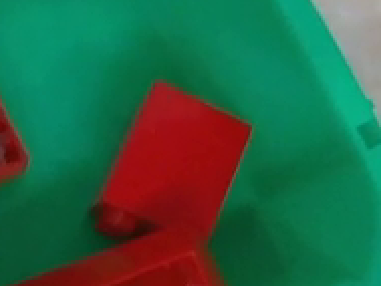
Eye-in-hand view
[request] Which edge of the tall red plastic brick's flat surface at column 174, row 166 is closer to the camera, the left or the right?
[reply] Left.
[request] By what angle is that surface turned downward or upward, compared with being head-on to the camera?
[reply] Up by 12 degrees.
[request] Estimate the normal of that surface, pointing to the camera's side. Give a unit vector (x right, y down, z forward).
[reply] [0.19, -0.22, -0.96]
